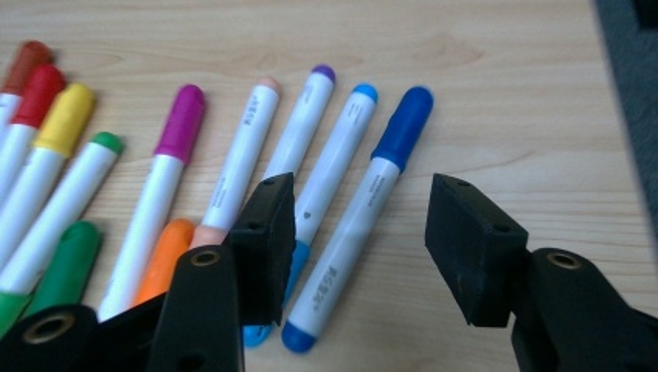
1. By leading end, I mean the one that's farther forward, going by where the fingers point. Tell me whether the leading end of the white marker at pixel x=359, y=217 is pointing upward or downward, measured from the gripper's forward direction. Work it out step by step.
Ends: upper x=424, y=89; lower x=292, y=350
Axis, lower to upper (right, down, forward): (0.46, -0.85, 0.27)
Fingers: (-0.01, -0.31, 0.95)
Result: Up
